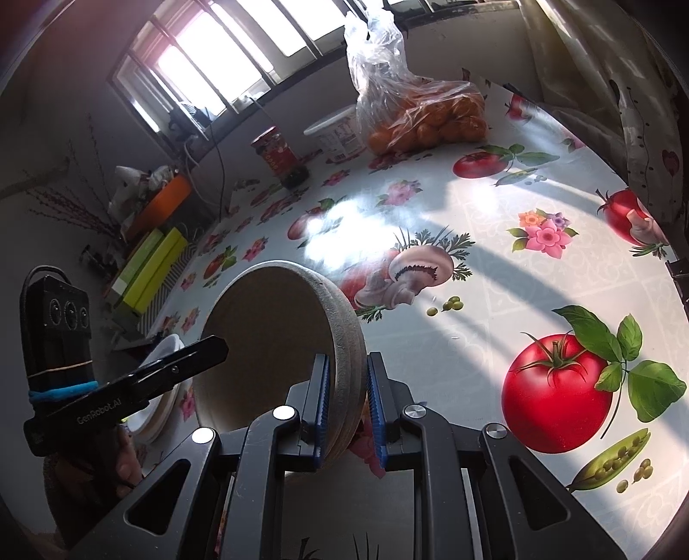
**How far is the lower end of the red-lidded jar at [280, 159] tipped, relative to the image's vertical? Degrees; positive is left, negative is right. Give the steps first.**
Ends: lower [298, 185]; upper [262, 133]
Result: -36

